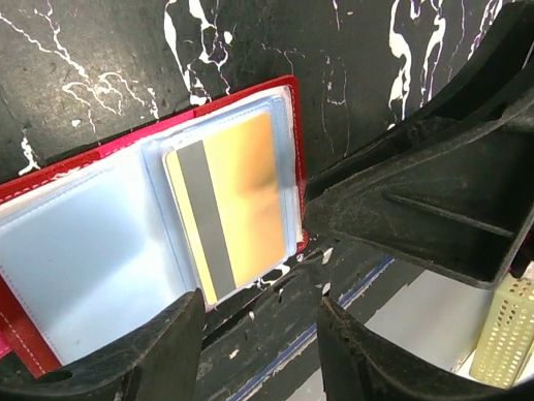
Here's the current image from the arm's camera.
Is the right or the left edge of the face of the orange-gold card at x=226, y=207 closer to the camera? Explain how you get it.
Normal (right, down, forward): x=0.65, y=0.32, z=-0.68
Result: Left.

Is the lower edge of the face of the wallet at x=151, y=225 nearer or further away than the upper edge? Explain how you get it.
Normal (right, down, forward): x=0.66, y=0.31, z=-0.68
Result: Further away.

